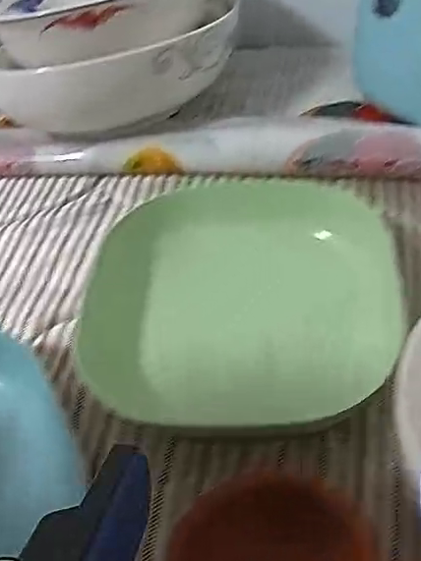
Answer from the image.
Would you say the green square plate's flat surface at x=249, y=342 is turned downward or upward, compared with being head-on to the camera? upward
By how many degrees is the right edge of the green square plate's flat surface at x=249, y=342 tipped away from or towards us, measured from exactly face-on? 7 deg towards us
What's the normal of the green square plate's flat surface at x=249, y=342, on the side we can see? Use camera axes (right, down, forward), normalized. x=-0.15, y=-0.68, z=-0.72
